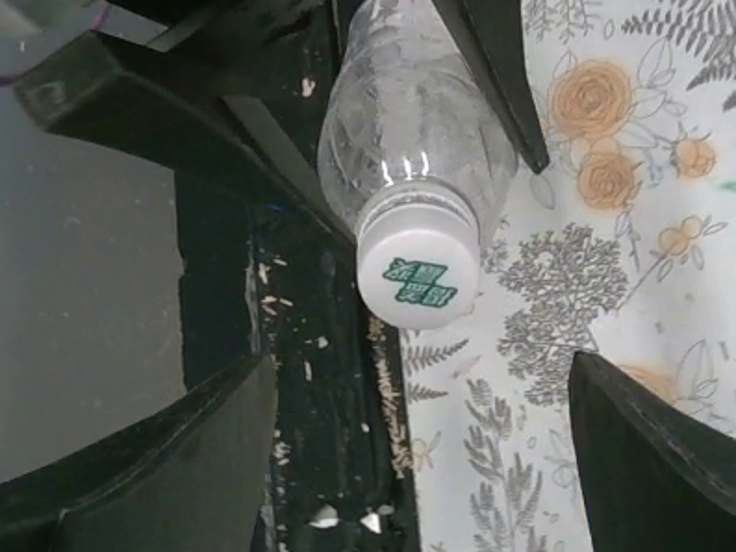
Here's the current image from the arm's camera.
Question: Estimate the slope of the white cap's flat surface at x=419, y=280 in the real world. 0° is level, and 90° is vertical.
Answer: 46°

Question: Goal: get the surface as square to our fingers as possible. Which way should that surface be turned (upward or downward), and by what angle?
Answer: turn it down by 20°

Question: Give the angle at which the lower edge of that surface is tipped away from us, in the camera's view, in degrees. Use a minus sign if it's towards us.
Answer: 30

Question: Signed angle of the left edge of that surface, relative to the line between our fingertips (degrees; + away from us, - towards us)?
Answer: -1

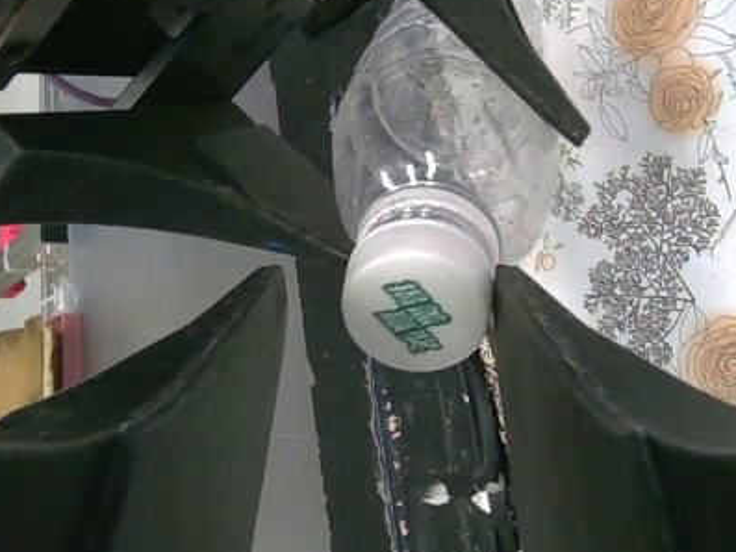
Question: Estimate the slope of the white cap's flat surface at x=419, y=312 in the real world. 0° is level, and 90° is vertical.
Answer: 47°

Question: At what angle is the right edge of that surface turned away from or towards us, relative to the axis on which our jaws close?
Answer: towards by 7°

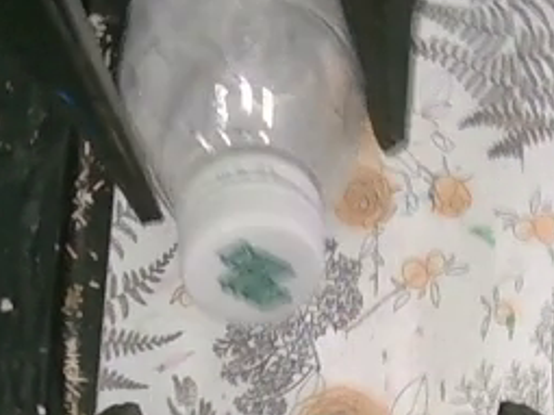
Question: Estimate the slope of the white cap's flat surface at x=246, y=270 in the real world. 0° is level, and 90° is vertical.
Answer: 53°

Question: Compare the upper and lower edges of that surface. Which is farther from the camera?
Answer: lower

